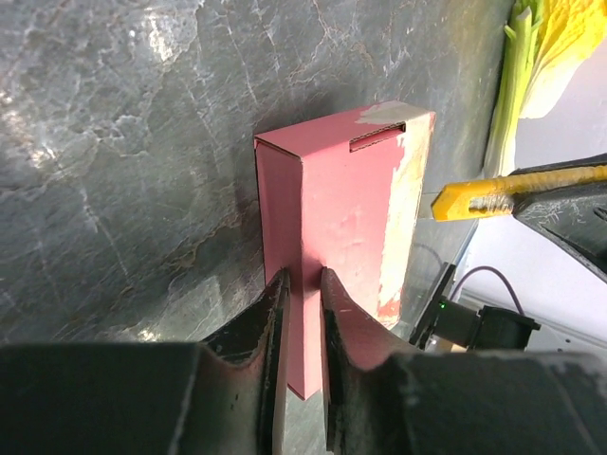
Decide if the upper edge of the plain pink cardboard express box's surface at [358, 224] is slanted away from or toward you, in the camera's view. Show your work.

Normal (right, down, forward): x=0.68, y=0.37, z=-0.63
Result: toward me

